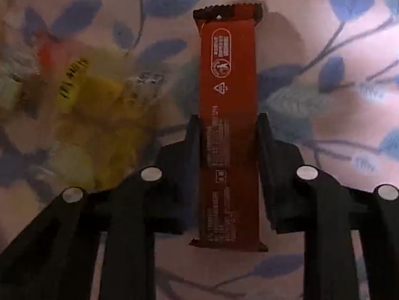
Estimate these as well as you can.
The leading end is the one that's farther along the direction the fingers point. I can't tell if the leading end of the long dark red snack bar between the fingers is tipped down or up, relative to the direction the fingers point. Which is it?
Up.
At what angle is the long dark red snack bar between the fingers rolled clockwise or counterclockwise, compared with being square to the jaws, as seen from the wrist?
Counterclockwise by 1 degree.
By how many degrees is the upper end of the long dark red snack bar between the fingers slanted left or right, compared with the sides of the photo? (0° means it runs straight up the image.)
0 degrees.
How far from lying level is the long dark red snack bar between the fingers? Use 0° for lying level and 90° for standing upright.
5 degrees.
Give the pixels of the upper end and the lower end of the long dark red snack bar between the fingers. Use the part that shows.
(227, 2) and (229, 252)
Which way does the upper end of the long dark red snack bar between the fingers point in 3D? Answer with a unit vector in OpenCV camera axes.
(0.02, -1.00, 0.06)
